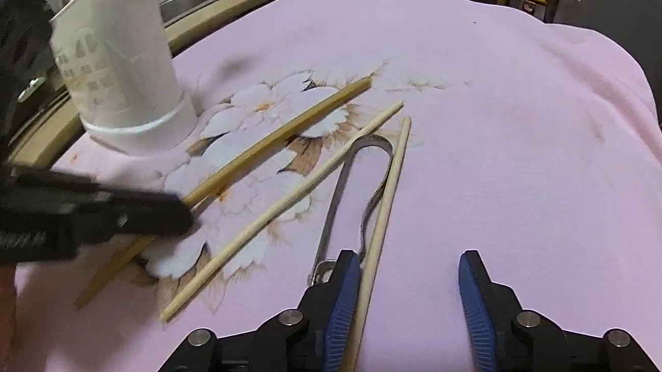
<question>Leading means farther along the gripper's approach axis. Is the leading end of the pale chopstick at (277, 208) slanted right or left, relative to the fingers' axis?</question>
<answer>Right.</answer>
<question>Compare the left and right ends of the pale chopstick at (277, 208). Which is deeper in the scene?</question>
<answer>The right end.</answer>
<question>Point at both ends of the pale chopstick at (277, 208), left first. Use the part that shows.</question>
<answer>(161, 319) and (403, 104)</answer>
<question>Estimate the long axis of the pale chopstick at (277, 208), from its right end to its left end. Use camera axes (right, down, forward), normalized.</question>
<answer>x=-0.68, y=0.60, z=-0.42</answer>
